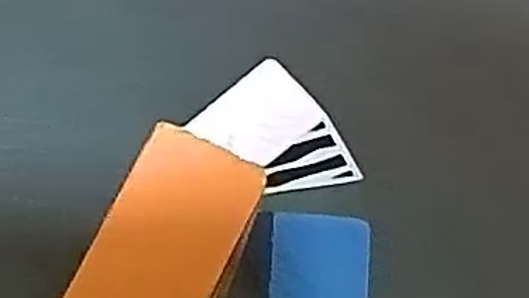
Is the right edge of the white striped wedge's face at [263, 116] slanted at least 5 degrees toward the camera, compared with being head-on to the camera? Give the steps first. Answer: Normal (right, down, forward): x=-0.33, y=-0.45, z=-0.83
Result: yes
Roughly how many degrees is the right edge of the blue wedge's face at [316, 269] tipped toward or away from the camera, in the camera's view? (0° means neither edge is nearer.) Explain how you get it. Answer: Normal (right, down, forward): x=0.40, y=-0.21, z=-0.89
Result: 27 degrees away
